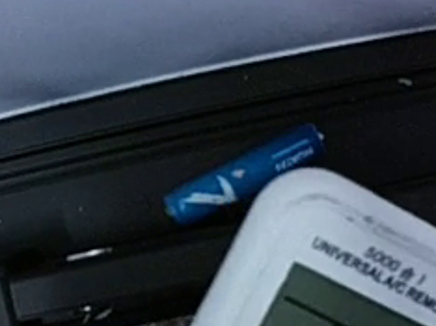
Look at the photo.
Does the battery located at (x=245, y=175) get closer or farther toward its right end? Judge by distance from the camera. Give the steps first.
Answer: Ends: right (x=322, y=135); left (x=168, y=215)
Axis, left to right (right, down, forward): (0.88, -0.46, 0.13)
Result: farther
